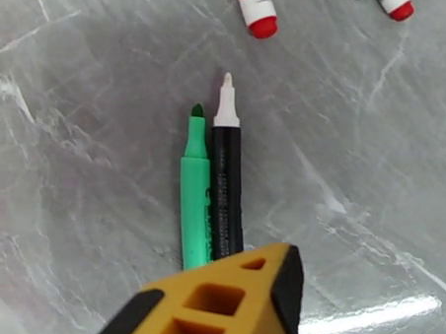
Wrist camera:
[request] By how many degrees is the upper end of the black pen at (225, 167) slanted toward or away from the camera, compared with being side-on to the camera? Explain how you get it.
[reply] Ends: upper (229, 73); lower (228, 259)
Axis, lower to upper (right, down, forward): x=0.04, y=-1.00, z=0.04
Result: 2 degrees away
